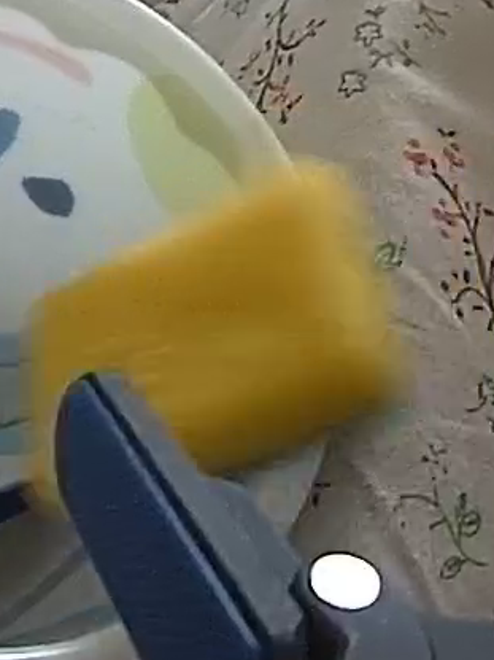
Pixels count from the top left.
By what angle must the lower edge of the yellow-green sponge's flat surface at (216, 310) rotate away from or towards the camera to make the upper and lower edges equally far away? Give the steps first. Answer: Normal (right, down, forward): x=-0.26, y=-0.42, z=-0.87
Result: turn it away from the camera by 27°
